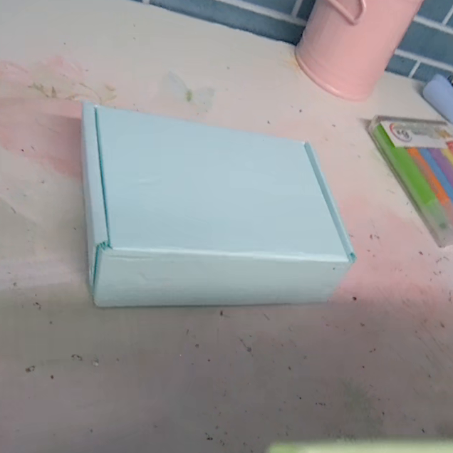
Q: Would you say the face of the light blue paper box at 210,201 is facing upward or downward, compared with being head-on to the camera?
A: up
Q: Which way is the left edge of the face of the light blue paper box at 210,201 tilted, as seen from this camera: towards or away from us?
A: towards
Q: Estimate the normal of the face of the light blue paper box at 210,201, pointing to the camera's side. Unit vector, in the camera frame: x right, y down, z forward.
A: [0.31, -0.65, -0.70]
